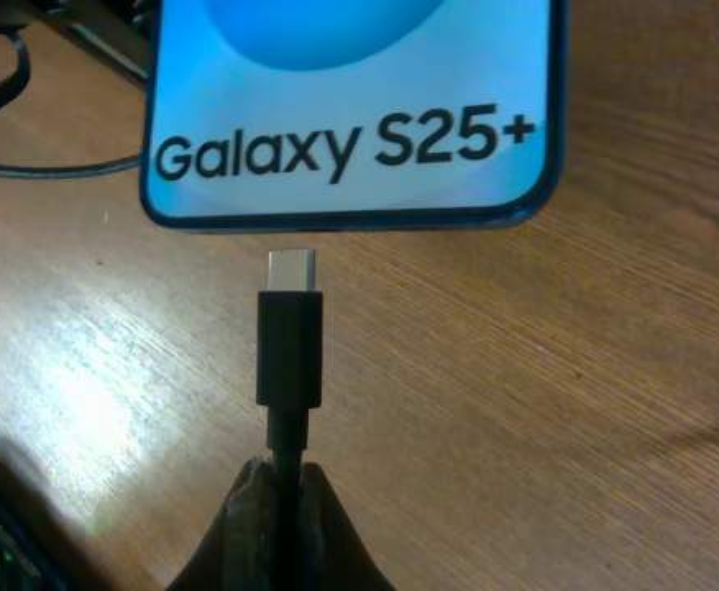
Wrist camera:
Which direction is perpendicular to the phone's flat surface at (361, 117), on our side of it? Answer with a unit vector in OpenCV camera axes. x=-0.23, y=-0.09, z=-0.97
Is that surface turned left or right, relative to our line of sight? Left
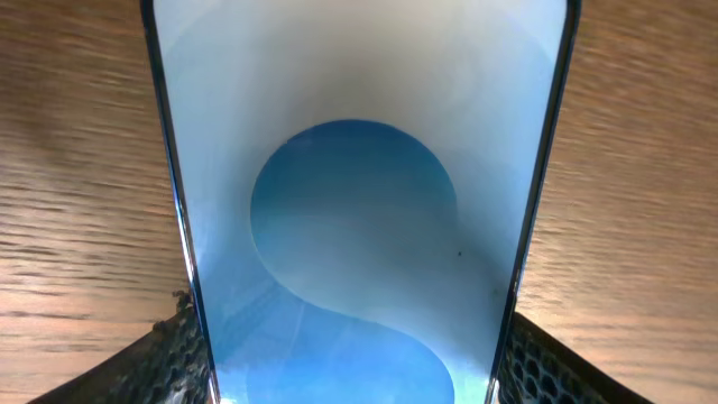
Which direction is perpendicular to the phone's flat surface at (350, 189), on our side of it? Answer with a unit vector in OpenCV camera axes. x=0.00, y=0.32, z=-0.95
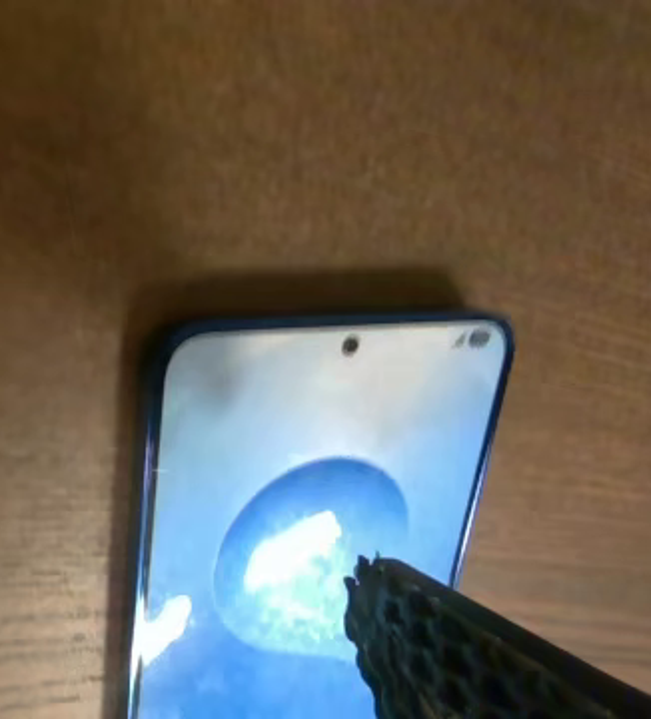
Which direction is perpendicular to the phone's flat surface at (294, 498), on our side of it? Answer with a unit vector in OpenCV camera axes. x=0.54, y=0.30, z=-0.79
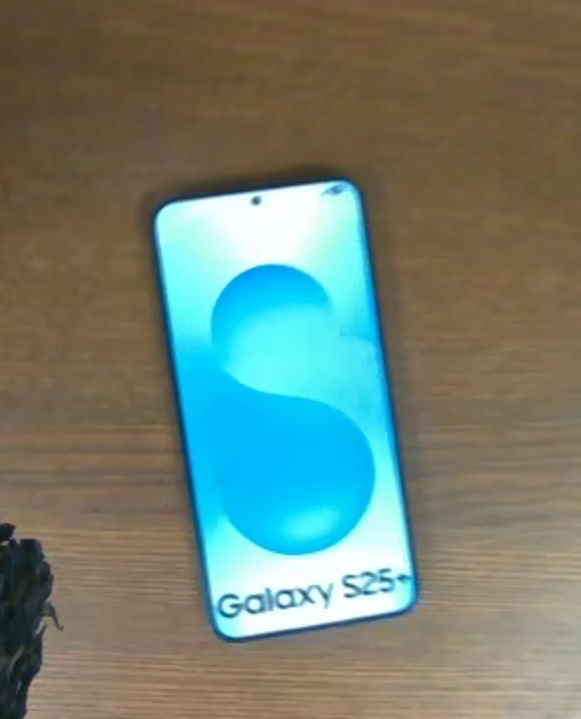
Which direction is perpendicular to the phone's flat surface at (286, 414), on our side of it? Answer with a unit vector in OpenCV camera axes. x=-0.04, y=0.00, z=-1.00
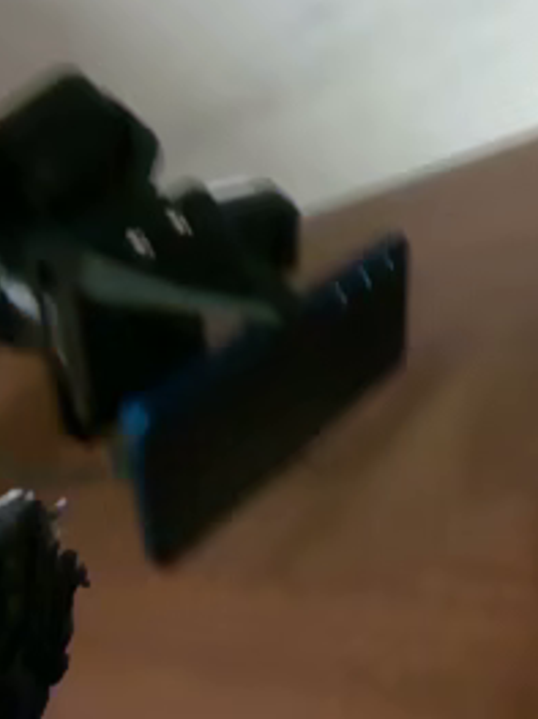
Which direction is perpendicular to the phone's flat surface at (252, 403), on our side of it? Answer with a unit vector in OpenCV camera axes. x=0.73, y=0.36, z=-0.58
